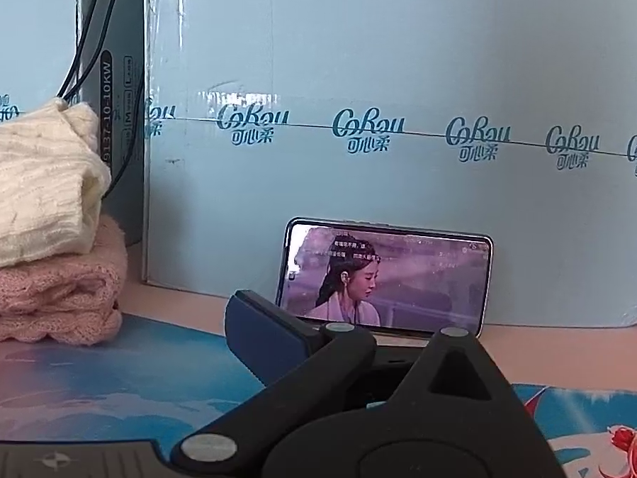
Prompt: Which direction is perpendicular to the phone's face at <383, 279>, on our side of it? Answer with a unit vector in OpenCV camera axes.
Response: [-0.02, -0.04, -1.00]

